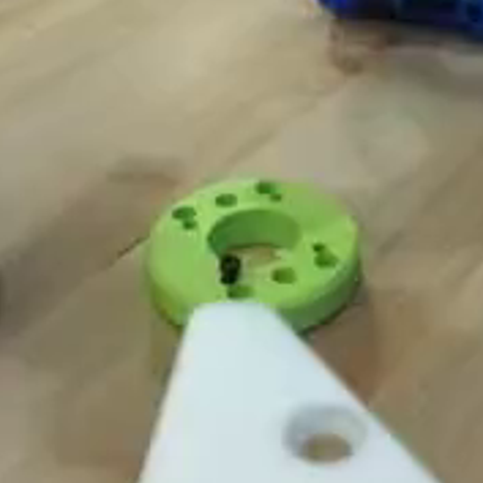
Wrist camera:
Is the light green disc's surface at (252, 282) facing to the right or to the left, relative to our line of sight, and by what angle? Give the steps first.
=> Normal (right, down, forward): (-0.07, -0.78, -0.63)
Result: left by 6°
